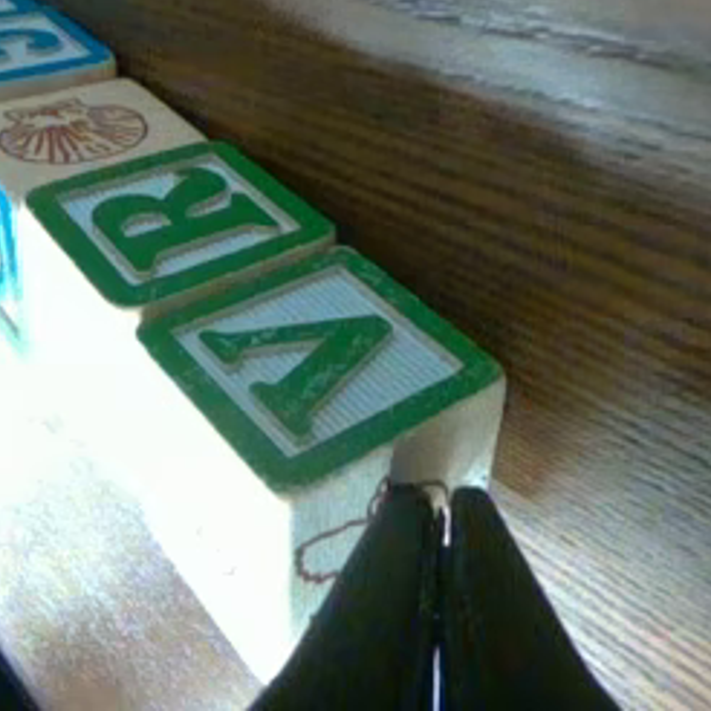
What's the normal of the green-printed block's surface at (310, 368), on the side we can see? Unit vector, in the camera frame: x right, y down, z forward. (0.07, -0.75, -0.66)
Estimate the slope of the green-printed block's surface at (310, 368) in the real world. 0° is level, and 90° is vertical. 88 degrees
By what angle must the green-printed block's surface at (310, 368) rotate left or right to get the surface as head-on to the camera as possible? turn it left by 3 degrees
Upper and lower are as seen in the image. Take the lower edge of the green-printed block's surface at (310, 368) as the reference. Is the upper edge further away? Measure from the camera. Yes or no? yes
